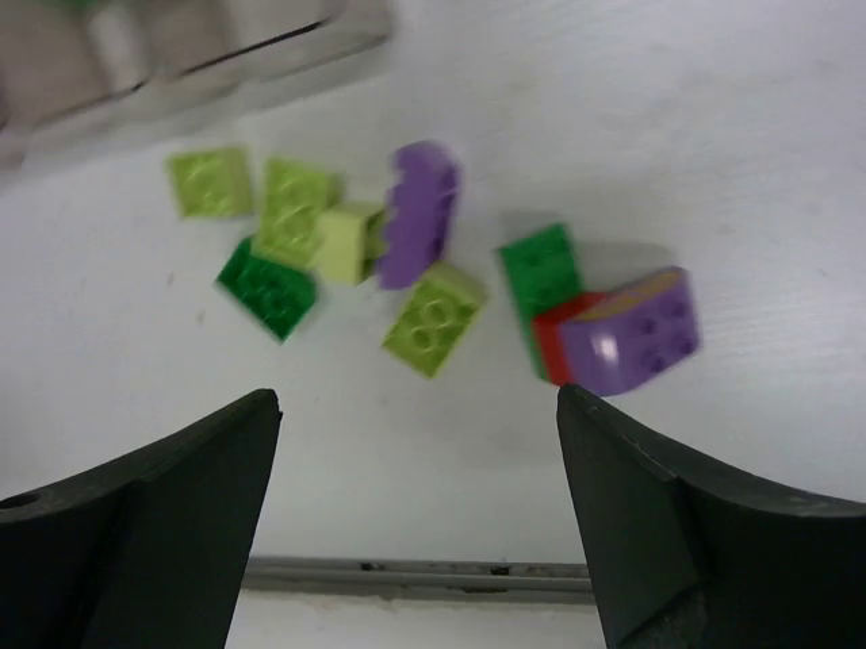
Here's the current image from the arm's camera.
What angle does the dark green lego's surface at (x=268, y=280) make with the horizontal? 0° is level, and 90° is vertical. 3 degrees
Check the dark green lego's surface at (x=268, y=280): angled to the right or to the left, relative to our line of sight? left
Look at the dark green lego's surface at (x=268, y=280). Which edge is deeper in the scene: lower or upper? lower
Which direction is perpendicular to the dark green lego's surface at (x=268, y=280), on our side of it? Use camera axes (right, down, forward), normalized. x=-0.26, y=0.34, z=-0.90
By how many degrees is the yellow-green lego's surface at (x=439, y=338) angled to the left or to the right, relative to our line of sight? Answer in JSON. {"direction": "left", "degrees": 19}
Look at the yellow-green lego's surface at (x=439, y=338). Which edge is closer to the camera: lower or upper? upper
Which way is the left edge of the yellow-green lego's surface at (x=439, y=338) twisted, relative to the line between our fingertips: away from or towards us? away
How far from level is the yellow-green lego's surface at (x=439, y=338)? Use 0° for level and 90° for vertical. 3 degrees
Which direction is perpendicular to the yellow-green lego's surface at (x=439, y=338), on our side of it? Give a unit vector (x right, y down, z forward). x=-0.32, y=0.33, z=-0.89
